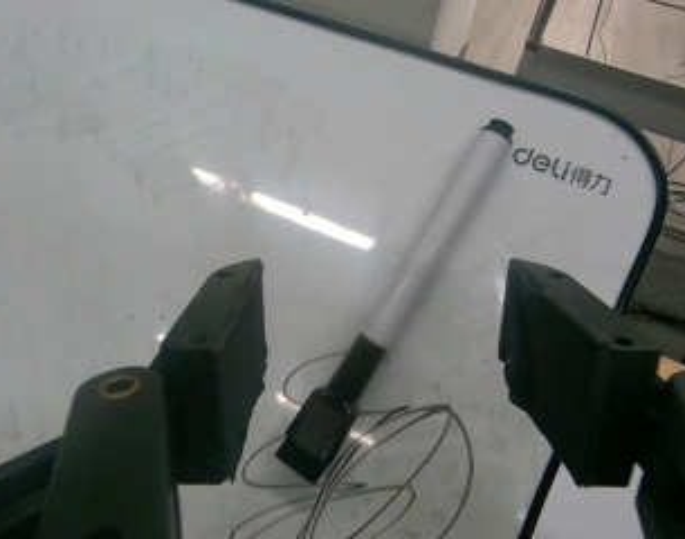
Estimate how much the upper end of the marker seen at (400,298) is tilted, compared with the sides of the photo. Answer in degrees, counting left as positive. -31
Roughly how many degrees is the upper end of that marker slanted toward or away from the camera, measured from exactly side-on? 5 deg away
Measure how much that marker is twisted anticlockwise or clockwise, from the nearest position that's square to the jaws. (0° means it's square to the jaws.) 33 deg clockwise
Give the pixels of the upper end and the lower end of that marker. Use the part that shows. (505,123) and (295,471)
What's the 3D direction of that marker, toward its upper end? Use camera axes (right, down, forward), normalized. [0.52, -0.85, 0.06]
